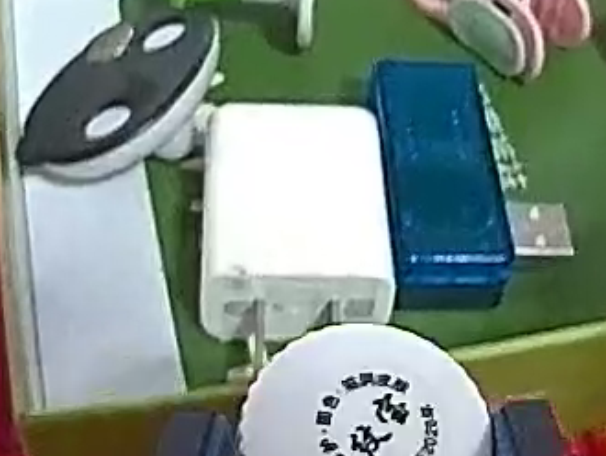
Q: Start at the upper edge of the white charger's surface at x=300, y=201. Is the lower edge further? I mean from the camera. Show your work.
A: Normal (right, down, forward): [0.08, -0.61, -0.79]
Result: nope
